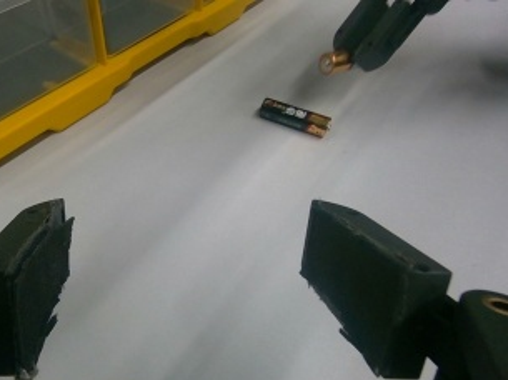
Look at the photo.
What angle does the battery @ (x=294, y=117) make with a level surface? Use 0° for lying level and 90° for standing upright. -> 0°.
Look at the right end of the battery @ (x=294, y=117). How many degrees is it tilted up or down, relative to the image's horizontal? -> 18° down.
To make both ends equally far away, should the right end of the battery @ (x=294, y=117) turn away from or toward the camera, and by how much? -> Turn it 8° away from the camera.
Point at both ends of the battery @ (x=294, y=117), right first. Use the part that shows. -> (x=329, y=128) and (x=261, y=106)
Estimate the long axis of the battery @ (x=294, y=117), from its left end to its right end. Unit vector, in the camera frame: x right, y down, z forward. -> [0.90, 0.40, -0.15]
